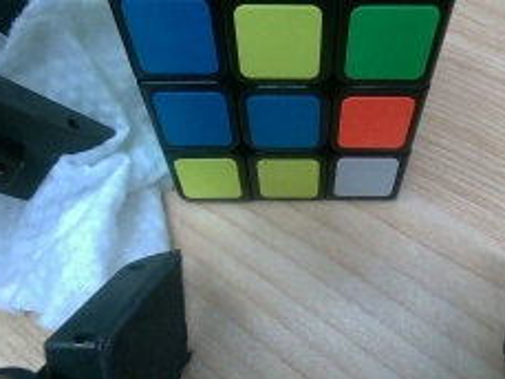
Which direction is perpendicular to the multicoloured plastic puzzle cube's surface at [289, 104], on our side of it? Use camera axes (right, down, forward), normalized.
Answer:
x=-0.06, y=0.79, z=-0.61
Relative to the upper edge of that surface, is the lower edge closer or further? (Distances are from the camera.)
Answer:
further
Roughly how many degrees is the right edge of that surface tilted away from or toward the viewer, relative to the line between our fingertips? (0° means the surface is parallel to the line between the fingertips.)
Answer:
0°
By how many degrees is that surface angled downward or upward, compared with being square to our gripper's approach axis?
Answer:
43° down
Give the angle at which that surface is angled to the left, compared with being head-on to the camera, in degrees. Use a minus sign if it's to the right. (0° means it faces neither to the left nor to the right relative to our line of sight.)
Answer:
1
